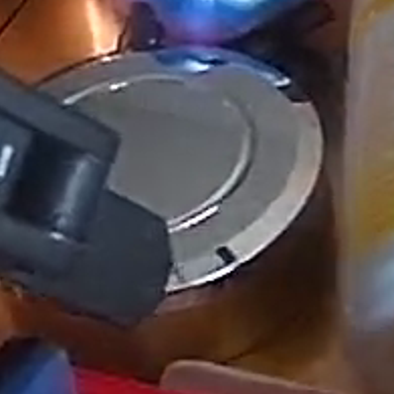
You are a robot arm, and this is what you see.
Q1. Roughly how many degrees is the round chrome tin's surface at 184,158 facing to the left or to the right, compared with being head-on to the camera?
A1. Left by 9°

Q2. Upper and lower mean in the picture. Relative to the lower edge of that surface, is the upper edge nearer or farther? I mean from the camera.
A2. Farther

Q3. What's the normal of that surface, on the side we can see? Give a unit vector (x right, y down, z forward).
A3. x=-0.11, y=-0.73, z=-0.67

